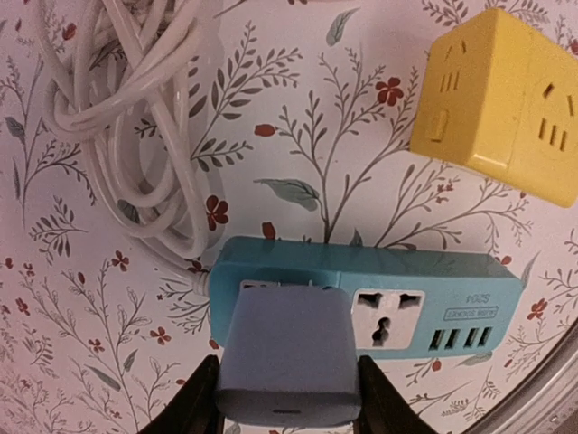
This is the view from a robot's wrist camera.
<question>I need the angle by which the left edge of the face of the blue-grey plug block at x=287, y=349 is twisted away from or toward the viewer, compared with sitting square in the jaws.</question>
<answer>Toward the viewer by 1 degree.</answer>
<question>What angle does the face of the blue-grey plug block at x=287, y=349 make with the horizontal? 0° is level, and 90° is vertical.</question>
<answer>79 degrees.</answer>
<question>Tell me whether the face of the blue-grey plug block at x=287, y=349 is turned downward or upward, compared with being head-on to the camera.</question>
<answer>Upward.</answer>
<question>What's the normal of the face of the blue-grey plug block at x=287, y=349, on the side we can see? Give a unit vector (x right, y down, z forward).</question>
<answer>x=0.01, y=-0.89, z=-0.46</answer>
